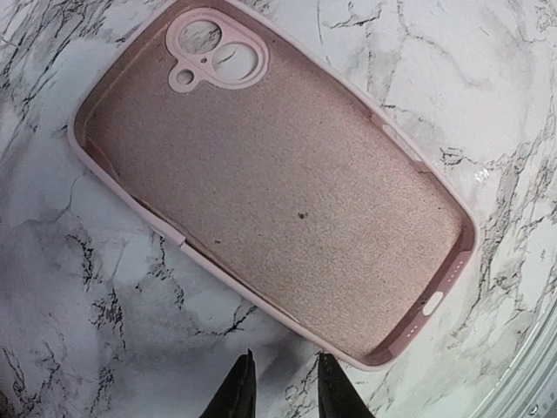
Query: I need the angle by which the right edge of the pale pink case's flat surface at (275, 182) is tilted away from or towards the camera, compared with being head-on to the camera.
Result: away from the camera by 7 degrees
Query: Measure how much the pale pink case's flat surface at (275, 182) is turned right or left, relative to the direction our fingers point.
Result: right by 10 degrees
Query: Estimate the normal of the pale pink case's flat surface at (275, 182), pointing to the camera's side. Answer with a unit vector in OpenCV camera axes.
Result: (0.13, 0.03, -0.99)
